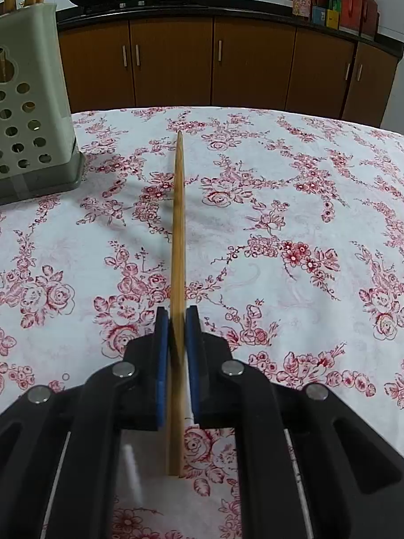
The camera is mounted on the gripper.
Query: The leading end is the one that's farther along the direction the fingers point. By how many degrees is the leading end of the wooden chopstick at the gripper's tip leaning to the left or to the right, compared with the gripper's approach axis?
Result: Right by 1 degree
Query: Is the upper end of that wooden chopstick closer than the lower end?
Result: No
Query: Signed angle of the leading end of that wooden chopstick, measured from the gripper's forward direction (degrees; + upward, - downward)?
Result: 33
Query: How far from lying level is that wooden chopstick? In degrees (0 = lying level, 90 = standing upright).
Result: 2 degrees
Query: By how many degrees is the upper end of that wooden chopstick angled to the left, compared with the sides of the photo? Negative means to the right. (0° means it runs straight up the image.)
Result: -1
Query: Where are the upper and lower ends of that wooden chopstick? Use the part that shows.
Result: [179, 130] and [175, 475]
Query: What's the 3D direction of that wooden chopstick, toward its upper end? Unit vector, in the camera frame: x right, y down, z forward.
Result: [-0.05, -0.79, 0.61]
